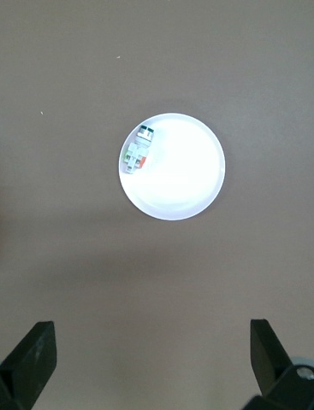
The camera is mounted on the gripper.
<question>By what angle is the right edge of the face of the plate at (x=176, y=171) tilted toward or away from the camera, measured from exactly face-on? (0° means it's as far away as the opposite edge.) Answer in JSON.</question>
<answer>{"direction": "toward", "degrees": 2}</answer>
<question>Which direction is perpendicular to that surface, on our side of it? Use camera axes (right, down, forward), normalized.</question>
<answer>x=-0.10, y=0.11, z=-0.99</answer>
